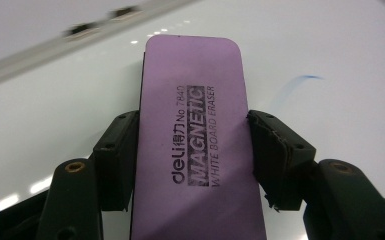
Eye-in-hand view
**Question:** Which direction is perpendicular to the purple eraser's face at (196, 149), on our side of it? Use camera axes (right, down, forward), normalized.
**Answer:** [0.13, -0.39, -0.91]

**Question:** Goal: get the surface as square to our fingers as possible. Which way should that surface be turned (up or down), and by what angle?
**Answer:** Turn it down by 40°

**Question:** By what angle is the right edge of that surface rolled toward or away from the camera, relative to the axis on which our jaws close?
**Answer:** Away by 3°

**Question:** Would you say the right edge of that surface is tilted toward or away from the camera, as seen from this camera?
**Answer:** Away

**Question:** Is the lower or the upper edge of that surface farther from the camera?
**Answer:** Upper

